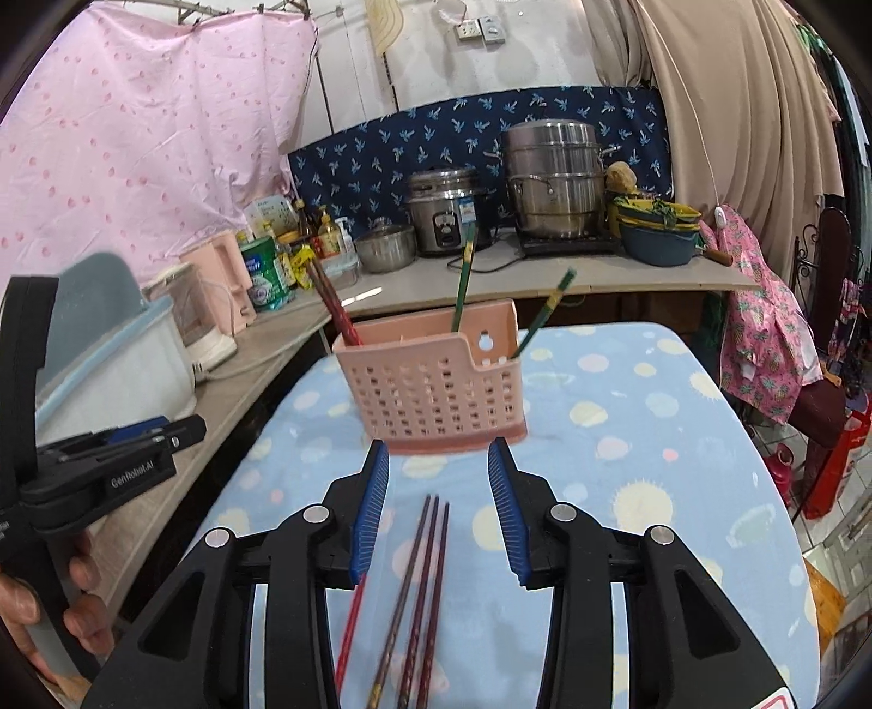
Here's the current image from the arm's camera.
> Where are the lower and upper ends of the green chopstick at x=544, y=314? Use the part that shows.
x=513, y=359 and x=574, y=269
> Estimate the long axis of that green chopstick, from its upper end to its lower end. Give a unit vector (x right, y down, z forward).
x=-0.25, y=0.60, z=0.76
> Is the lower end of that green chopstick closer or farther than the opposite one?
farther
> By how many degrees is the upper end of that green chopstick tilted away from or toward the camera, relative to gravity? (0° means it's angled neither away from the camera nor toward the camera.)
16 degrees toward the camera
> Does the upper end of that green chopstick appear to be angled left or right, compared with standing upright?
right
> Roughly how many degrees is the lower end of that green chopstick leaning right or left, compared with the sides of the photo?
34 degrees left
